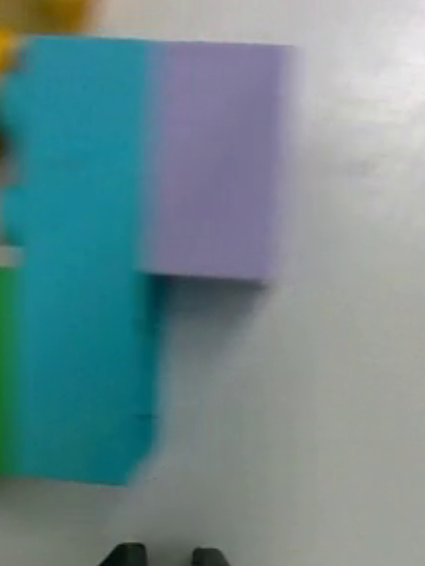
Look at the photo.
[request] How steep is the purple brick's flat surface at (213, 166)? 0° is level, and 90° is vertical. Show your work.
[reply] Normal (right, down, forward): [-0.08, -0.02, -1.00]
Up: [-0.06, -0.02, -1.00]
Result: 1°
